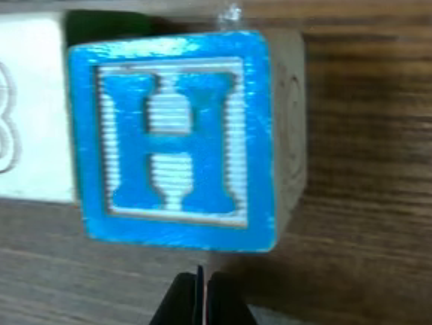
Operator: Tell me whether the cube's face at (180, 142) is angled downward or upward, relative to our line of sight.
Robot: down
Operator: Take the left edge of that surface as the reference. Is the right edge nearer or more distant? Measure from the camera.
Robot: nearer
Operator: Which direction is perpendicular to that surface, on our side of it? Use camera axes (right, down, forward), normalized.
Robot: x=-0.32, y=0.26, z=-0.91
